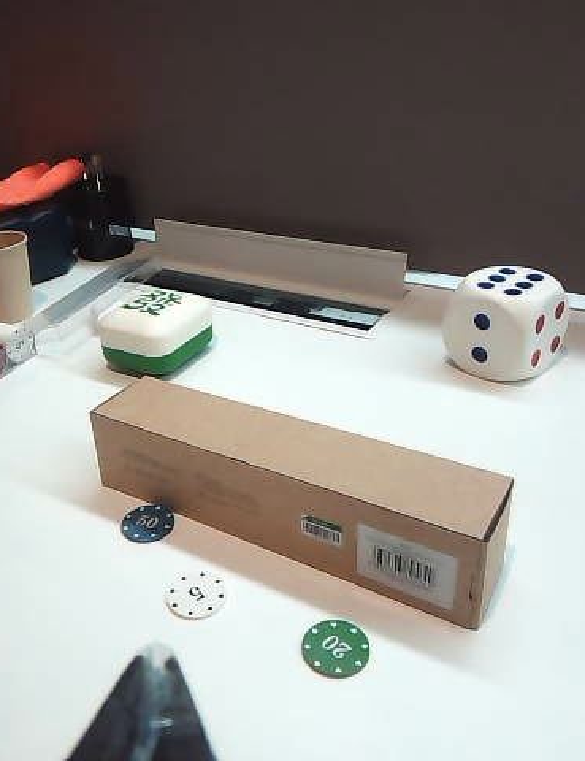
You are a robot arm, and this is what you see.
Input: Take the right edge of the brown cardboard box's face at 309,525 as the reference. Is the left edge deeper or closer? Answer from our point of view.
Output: Deeper
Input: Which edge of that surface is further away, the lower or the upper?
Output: Lower
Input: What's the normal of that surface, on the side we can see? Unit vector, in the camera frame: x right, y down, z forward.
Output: [-0.48, 0.41, -0.78]
